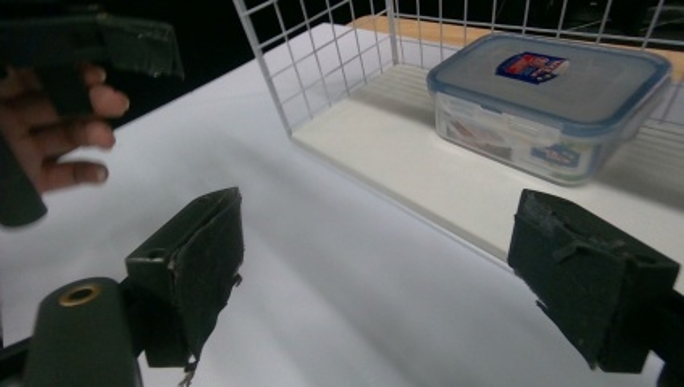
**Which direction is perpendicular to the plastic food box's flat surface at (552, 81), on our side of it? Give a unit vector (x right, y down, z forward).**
[-0.24, -0.69, -0.68]

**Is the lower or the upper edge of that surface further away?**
Upper

